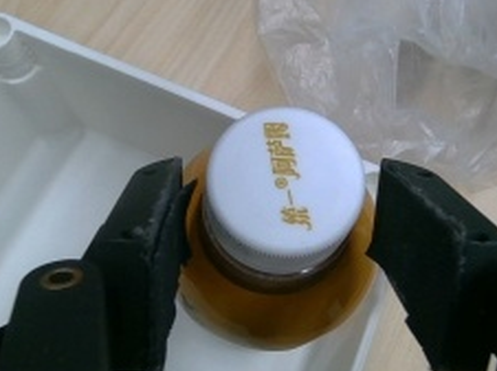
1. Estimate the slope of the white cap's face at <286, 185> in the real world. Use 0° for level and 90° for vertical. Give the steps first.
Normal (right, down, forward): x=0.01, y=-0.33, z=-0.94
Up: x=0.02, y=-0.32, z=-0.95
Result: 1 deg
